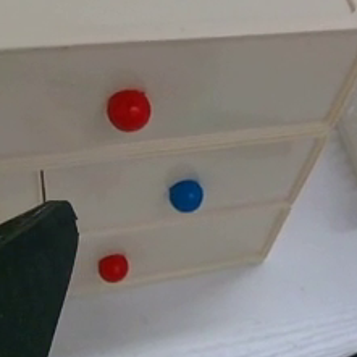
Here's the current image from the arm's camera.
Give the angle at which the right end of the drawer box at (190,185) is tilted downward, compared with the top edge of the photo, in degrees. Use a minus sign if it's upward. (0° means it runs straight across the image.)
-8
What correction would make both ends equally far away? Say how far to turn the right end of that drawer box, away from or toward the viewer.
Turn it 13° toward the viewer
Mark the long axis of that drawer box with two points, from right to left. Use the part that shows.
(326,166) and (46,205)
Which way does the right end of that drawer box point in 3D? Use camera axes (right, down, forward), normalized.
[0.97, -0.13, 0.21]
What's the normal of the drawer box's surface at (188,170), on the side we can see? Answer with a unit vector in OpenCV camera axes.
[0.22, 0.83, -0.51]
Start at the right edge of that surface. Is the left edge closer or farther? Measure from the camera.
Closer
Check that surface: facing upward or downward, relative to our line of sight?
Down
